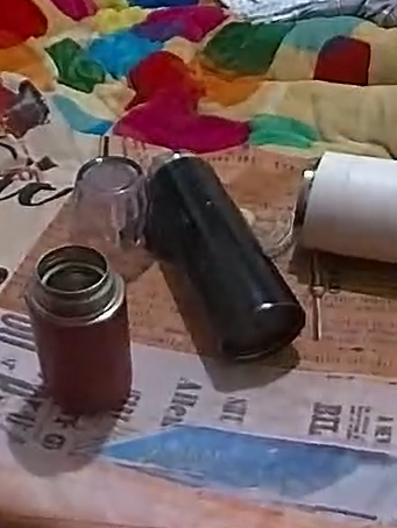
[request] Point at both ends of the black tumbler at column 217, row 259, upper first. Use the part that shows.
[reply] column 162, row 164 and column 273, row 352
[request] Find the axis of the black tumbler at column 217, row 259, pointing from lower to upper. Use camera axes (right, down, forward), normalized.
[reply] [-0.35, -0.67, 0.65]
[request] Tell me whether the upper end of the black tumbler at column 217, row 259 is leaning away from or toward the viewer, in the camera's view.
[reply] away
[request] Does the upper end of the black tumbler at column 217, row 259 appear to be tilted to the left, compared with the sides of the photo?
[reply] yes
